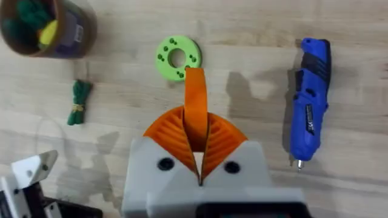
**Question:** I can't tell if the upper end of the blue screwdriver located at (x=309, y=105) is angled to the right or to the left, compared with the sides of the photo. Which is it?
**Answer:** To the right.

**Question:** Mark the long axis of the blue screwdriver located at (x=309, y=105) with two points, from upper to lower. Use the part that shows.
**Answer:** (x=320, y=38) and (x=299, y=170)

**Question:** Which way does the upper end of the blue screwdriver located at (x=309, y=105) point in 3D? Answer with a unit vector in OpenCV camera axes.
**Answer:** [0.14, -0.99, -0.04]

